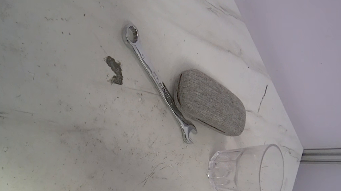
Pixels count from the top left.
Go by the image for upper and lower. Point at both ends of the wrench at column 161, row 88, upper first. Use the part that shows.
column 123, row 27 and column 194, row 141
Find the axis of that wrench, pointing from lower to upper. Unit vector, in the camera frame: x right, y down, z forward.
x=-0.53, y=-0.77, z=-0.36
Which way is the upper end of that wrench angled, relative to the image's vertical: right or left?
left
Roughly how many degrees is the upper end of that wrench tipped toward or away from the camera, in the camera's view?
20 degrees toward the camera
